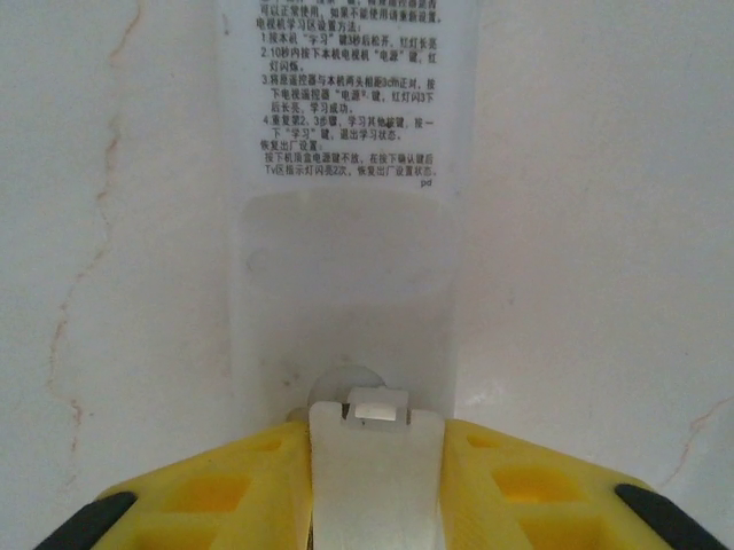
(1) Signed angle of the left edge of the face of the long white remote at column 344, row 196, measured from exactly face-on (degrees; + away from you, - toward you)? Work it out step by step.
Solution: Normal (right, down, forward): [0.13, 0.22, -0.97]
Result: -5
